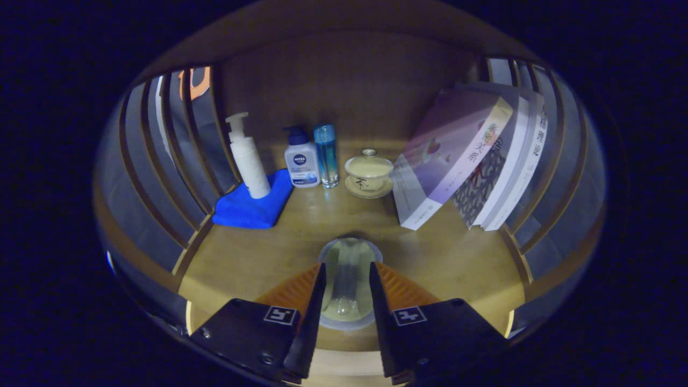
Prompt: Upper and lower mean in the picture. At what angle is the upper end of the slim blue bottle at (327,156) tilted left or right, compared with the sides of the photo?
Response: 5 degrees left

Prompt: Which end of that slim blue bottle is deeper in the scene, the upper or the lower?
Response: the lower end

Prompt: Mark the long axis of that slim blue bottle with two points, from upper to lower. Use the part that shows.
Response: (324,124) and (330,188)

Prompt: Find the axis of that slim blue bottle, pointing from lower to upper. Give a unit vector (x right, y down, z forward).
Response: [-0.02, -0.73, -0.68]

